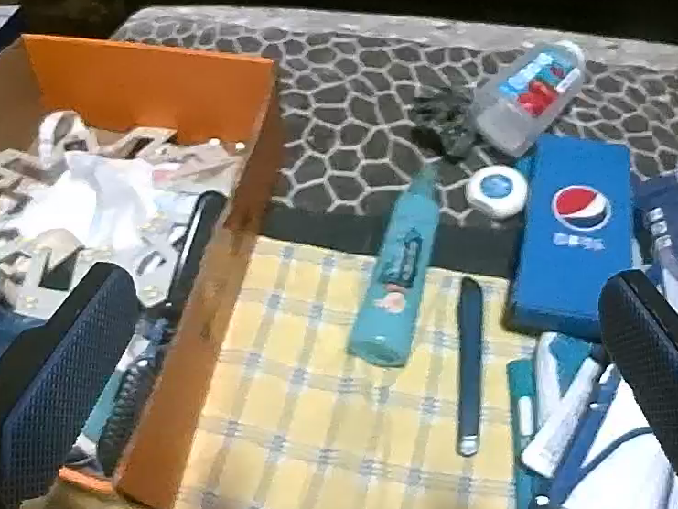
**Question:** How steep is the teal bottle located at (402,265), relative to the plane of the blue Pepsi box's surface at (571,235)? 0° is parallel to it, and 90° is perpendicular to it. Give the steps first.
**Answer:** Ends: upper (427,165); lower (374,365)
Axis, lower to upper (right, down, forward): x=0.27, y=-0.74, z=0.62
Other normal: x=-0.07, y=-0.57, z=-0.82
Result: 6 degrees

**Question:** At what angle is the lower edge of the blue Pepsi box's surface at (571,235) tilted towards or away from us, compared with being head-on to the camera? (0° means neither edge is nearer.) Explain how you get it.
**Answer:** Normal (right, down, forward): x=-0.07, y=-0.57, z=-0.82
Result: 38 degrees towards

